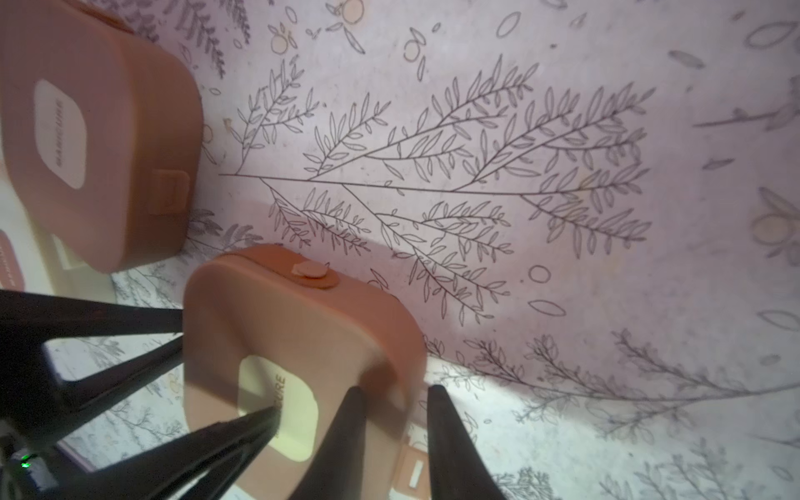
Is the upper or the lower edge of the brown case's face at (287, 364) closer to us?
Upper.
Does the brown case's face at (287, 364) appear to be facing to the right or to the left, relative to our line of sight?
Left.
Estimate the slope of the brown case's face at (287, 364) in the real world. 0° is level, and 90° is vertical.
0°.
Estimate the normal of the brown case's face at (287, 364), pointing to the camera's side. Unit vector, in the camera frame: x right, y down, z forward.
(-0.33, 0.21, -0.92)
